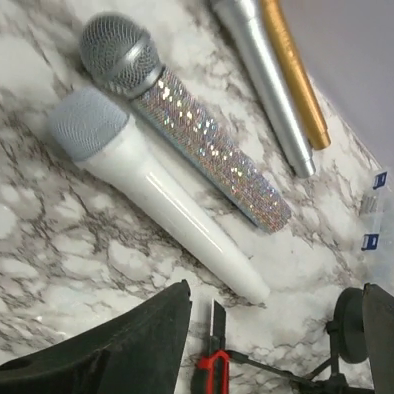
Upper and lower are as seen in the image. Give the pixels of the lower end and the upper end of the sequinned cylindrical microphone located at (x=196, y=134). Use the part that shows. (x=283, y=226) and (x=89, y=21)
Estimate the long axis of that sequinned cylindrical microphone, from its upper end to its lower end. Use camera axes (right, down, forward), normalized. [0.62, 0.55, 0.56]
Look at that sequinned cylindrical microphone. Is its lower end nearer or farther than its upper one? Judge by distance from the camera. Farther.
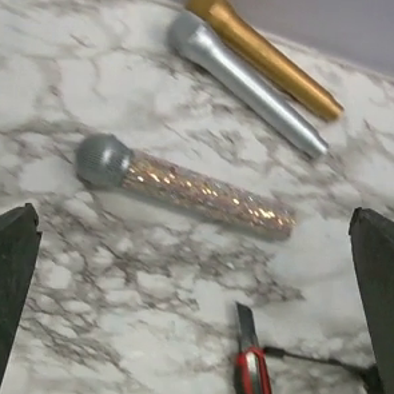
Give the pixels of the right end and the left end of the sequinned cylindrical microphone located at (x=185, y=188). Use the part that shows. (x=293, y=227) and (x=76, y=148)
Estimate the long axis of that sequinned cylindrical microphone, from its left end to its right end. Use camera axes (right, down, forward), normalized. [0.89, 0.32, 0.32]
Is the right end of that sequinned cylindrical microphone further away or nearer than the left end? Further away.
